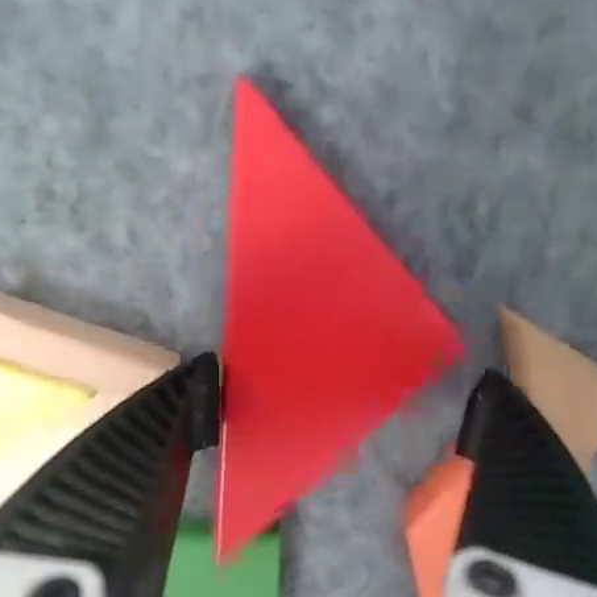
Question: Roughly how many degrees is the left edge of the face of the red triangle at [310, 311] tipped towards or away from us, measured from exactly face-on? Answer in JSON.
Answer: {"direction": "towards", "degrees": 6}

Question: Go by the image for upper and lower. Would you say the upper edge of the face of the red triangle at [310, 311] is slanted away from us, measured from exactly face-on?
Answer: no

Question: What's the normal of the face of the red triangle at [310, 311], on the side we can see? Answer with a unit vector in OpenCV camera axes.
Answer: (0.08, 0.26, -0.96)

